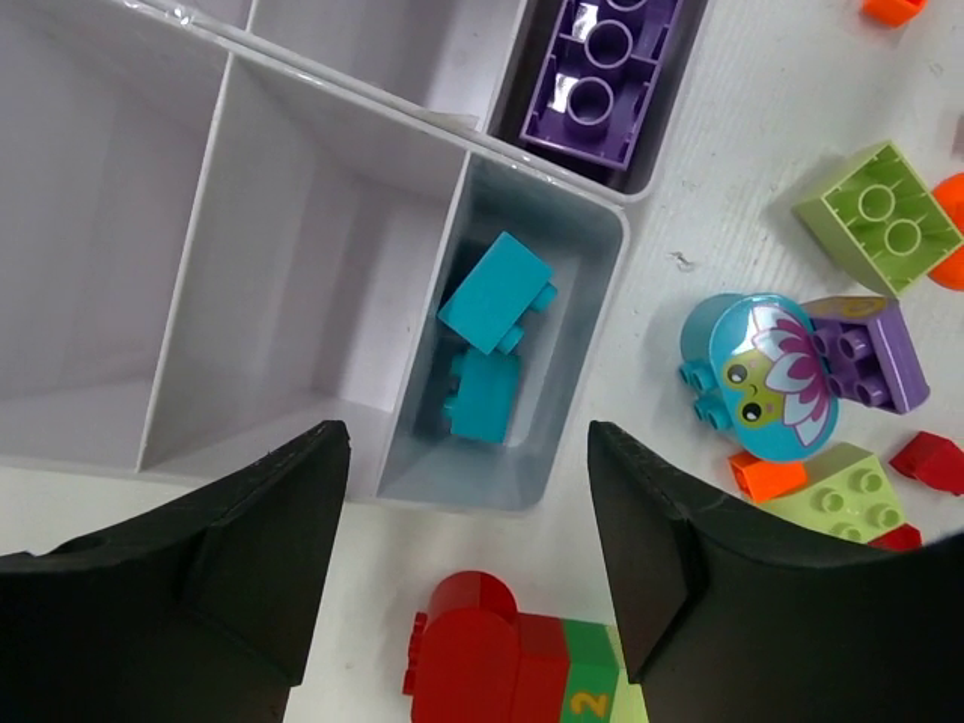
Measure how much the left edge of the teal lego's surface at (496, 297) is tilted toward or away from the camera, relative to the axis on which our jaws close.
0°
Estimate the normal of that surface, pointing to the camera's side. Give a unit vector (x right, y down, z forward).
(-0.01, 0.11, -0.99)
